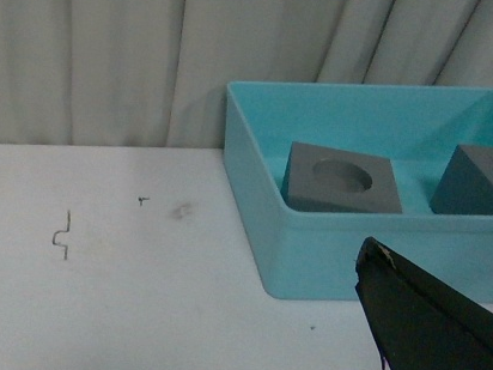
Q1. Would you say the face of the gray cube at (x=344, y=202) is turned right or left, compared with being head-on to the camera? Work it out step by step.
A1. Normal (right, down, forward): [0.18, -0.78, -0.60]
Result: right

